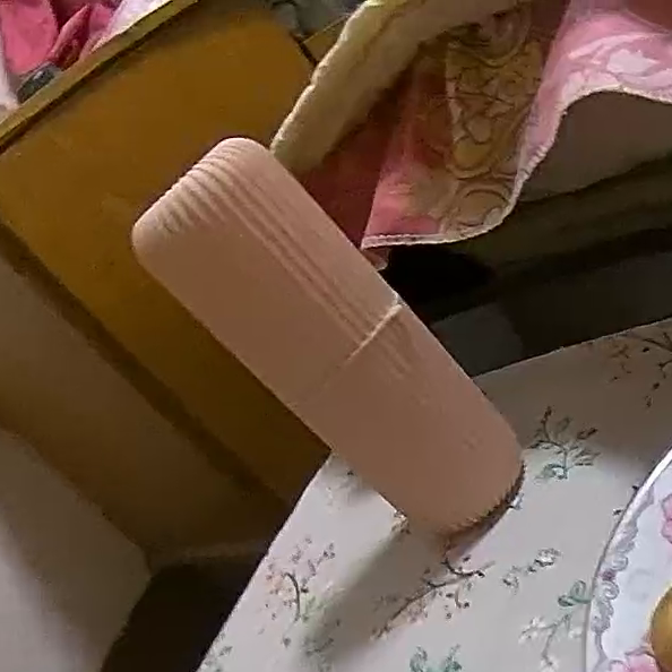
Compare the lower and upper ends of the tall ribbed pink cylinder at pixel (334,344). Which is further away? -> lower
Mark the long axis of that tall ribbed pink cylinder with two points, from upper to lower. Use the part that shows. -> (180,177) and (492,516)
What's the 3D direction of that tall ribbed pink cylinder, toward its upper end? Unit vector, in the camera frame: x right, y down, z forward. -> (-0.65, -0.71, -0.26)
